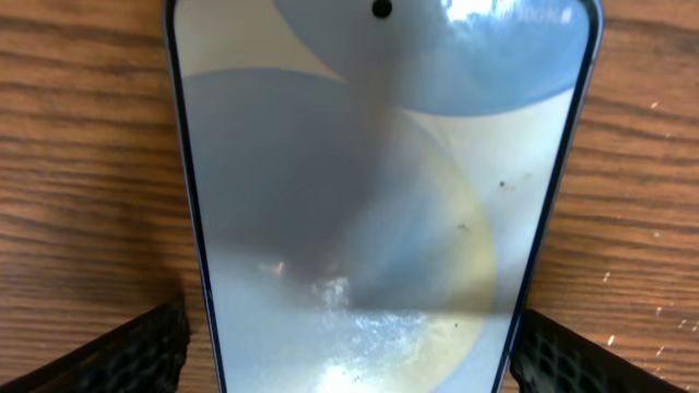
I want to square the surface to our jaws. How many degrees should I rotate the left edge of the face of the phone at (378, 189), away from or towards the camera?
turn it 1° towards the camera
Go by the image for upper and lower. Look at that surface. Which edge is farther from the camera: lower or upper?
the lower edge
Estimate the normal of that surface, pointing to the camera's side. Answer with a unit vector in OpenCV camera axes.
[-0.03, 0.39, -0.92]
